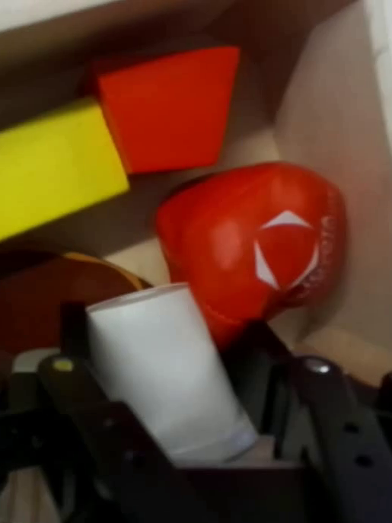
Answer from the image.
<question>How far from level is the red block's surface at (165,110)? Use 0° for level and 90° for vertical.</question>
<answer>12 degrees</answer>
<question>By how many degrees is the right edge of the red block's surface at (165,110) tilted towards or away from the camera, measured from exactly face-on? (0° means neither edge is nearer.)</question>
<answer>24 degrees away from the camera</answer>
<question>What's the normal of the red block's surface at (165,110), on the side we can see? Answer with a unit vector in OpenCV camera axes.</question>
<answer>(0.45, 0.26, -0.86)</answer>
